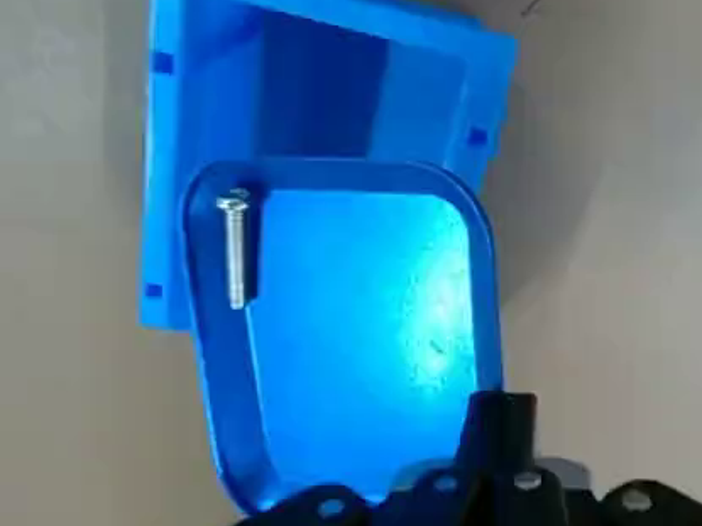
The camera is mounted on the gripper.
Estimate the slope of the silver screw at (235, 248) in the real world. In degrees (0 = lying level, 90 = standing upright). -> 8 deg
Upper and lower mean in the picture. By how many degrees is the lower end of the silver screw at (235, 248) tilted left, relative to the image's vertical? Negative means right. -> -2
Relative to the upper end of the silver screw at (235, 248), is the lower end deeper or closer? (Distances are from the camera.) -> Deeper
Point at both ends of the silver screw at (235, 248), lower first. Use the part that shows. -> (237, 309) and (233, 188)
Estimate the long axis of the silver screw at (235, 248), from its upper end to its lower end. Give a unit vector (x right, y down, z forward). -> x=0.00, y=0.92, z=0.40
